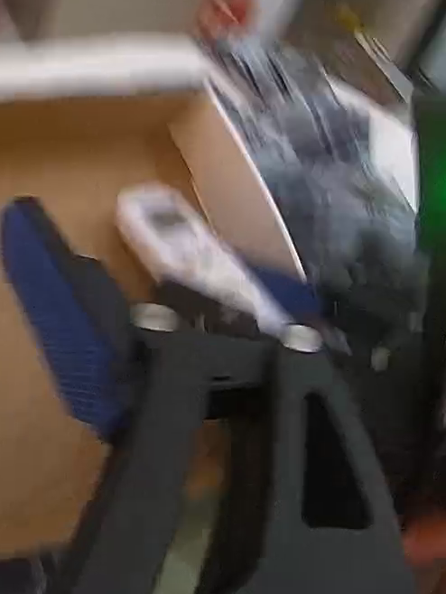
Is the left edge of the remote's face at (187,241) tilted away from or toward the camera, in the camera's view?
toward
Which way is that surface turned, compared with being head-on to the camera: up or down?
up
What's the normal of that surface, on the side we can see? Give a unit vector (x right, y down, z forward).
[0.44, -0.67, -0.60]
